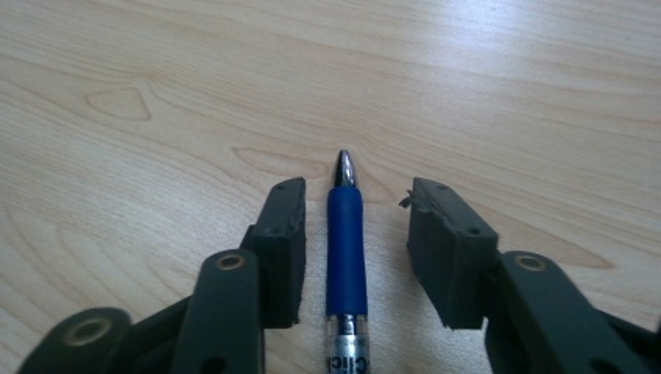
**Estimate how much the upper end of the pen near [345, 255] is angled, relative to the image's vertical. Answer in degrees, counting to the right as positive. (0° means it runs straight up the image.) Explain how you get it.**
Ends: upper [345, 150]; lower [345, 373]
Result: 0

